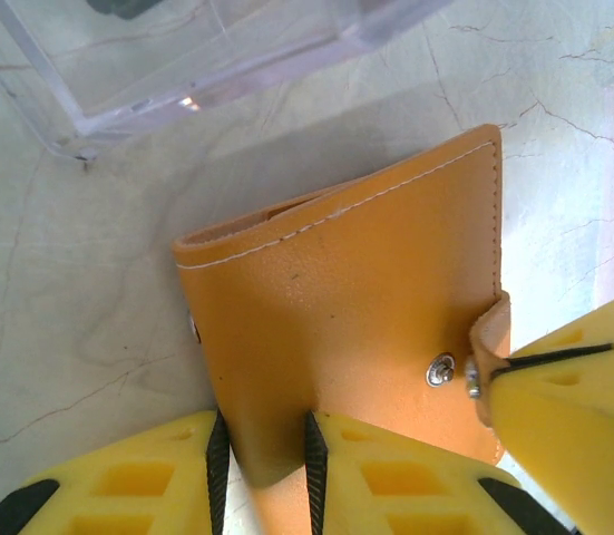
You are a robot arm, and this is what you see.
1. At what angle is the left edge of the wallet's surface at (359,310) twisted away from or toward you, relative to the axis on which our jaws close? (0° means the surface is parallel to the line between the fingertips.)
27 deg toward.
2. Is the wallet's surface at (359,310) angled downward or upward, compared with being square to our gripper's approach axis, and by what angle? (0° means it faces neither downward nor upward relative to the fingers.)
9 deg up.
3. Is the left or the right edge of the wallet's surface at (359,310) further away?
Right.
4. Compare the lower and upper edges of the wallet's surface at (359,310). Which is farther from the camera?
Lower.
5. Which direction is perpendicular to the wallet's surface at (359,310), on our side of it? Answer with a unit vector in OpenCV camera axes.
(0.54, 0.26, -0.80)
